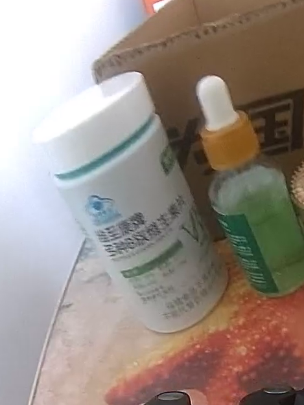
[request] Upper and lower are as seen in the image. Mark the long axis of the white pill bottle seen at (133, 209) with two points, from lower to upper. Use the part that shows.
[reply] (197, 321) and (82, 92)
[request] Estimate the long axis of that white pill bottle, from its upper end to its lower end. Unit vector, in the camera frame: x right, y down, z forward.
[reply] (0.44, 0.81, 0.39)
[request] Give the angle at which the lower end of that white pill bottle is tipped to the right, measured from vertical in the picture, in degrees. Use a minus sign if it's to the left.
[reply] 27
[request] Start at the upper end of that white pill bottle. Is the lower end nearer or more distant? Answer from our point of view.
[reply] More distant.
